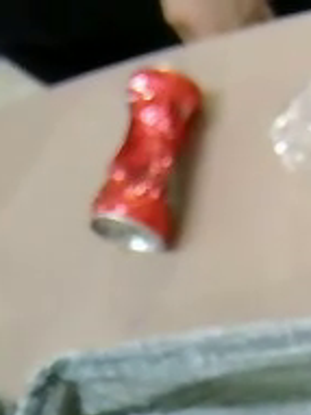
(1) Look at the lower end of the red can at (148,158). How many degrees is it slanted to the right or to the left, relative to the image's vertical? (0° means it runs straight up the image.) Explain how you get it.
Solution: Ends: lower (123,247); upper (172,70)
Result: To the left by 15°
